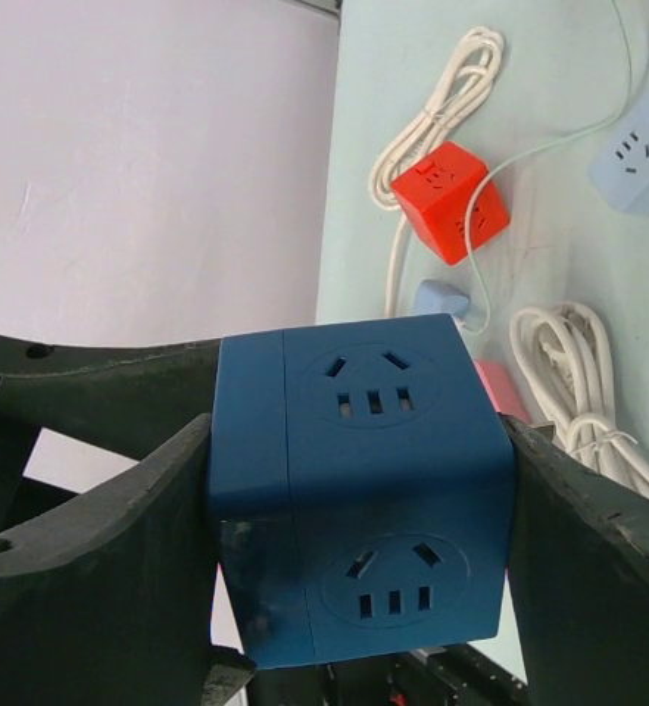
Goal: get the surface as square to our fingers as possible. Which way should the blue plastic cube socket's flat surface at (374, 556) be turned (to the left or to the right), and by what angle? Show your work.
Normal (right, down, forward): x=0.07, y=0.46, z=-0.88
Fingers: x=0.04, y=-0.77, z=0.64
Result: Turn it to the left by 8°

